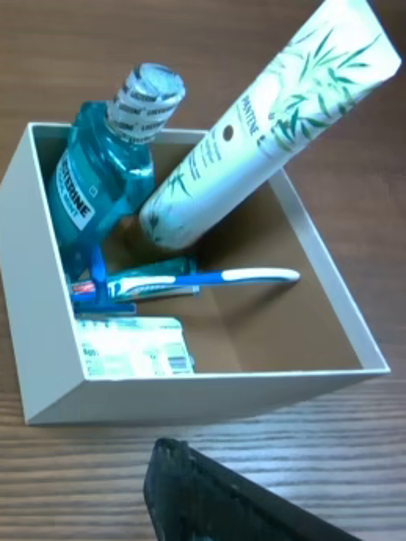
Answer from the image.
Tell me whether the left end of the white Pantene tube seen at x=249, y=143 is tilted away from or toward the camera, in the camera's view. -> away
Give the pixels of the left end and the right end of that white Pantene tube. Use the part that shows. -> x=151, y=240 and x=384, y=12
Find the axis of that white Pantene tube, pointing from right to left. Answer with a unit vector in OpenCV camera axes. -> [-0.58, 0.53, 0.61]
